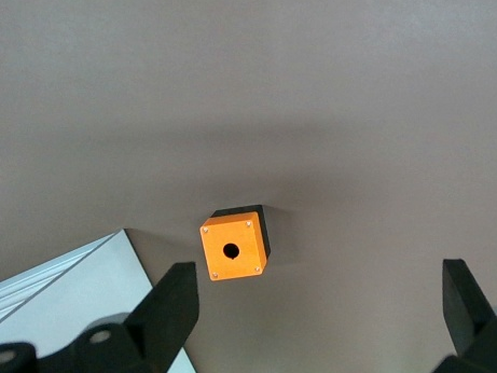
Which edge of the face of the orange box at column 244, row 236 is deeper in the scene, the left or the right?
The left edge

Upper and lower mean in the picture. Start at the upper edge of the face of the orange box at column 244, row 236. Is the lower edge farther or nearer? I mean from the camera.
Farther

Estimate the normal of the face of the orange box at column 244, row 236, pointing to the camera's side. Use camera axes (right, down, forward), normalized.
[-0.24, 0.29, -0.93]

